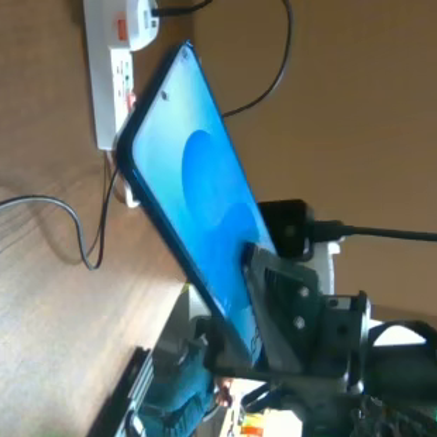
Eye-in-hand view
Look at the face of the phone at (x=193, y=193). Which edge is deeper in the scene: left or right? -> right
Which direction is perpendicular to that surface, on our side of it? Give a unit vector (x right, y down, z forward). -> [0.90, -0.03, -0.43]
